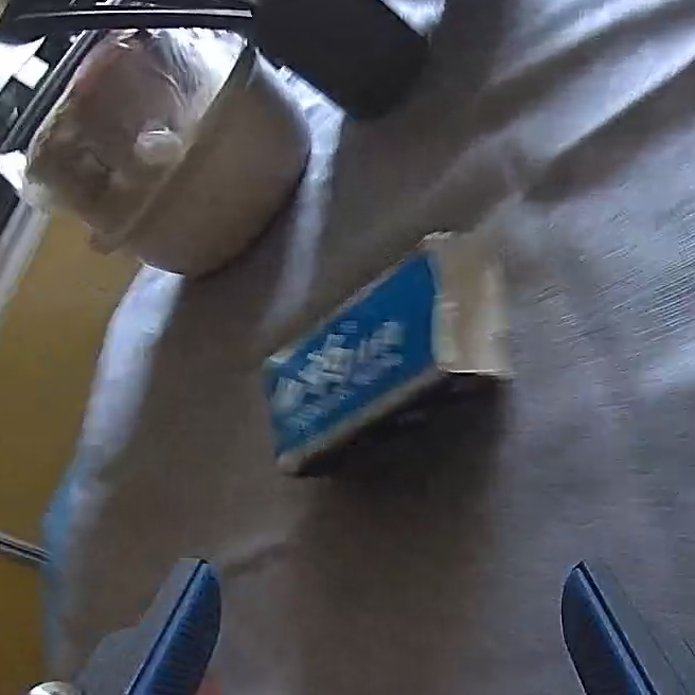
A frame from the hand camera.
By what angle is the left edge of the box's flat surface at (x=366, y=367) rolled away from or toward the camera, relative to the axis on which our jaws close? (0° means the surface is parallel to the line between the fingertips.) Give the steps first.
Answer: Normal (right, down, forward): x=-0.71, y=-0.36, z=-0.61
Line between the fingertips: x=1.00, y=0.00, z=-0.05
Result: 42° away
